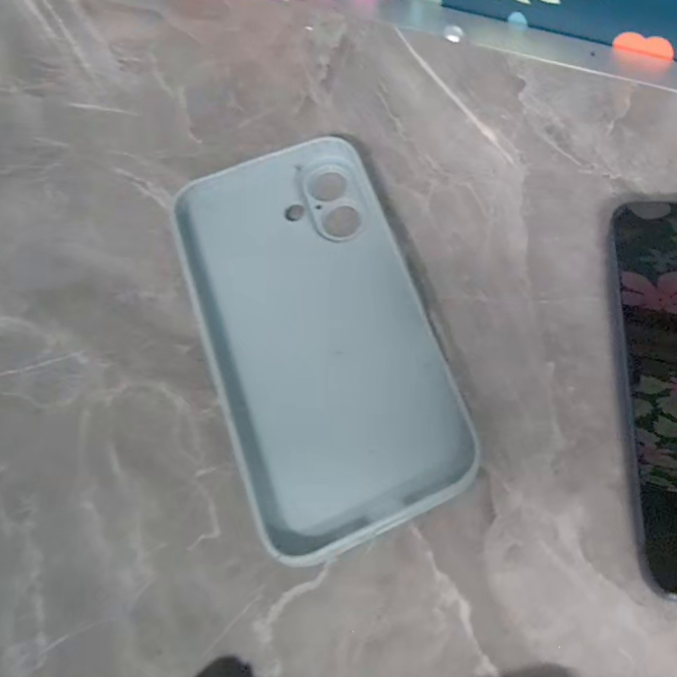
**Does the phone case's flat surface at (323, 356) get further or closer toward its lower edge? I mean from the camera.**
Closer

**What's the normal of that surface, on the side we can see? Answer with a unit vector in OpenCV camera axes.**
x=-0.19, y=-0.43, z=-0.88

